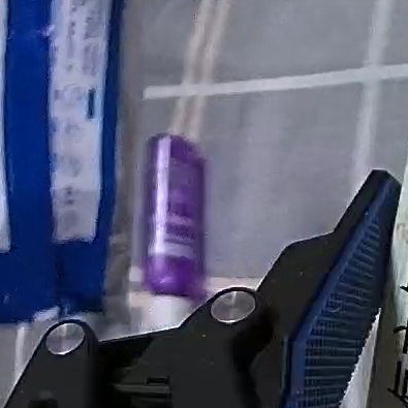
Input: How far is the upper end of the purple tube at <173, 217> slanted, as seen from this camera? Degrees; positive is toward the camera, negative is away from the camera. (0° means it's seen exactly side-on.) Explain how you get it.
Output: Ends: upper <178, 135>; lower <173, 299>
Axis, lower to upper (right, down, forward): [0.06, -0.95, 0.31]
Result: -17
